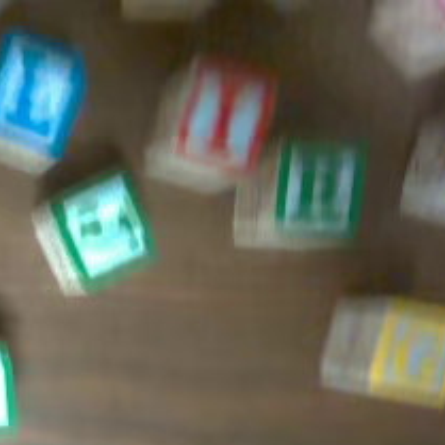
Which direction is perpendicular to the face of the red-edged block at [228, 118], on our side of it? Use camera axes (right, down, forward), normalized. (0.41, -0.10, -0.90)
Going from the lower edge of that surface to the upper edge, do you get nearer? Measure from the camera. no
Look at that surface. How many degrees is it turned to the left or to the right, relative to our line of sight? 25 degrees to the right
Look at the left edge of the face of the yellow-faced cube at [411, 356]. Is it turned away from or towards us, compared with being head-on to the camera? towards us
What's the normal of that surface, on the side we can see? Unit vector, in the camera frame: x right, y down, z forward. (0.41, -0.11, -0.90)
